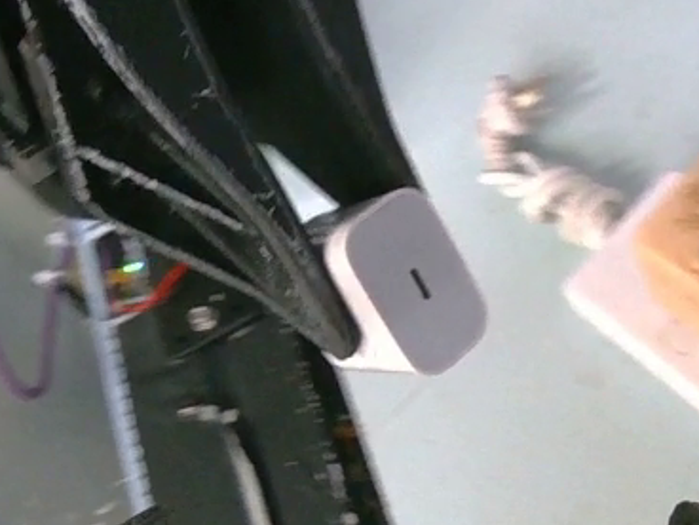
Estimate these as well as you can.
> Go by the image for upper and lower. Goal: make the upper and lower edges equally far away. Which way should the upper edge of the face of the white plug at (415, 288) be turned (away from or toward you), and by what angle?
turn it toward me by 1°
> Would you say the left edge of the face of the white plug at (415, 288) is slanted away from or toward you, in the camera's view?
toward me
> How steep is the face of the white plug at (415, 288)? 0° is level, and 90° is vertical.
57°
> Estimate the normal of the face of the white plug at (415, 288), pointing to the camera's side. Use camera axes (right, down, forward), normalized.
x=0.44, y=-0.04, z=-0.90
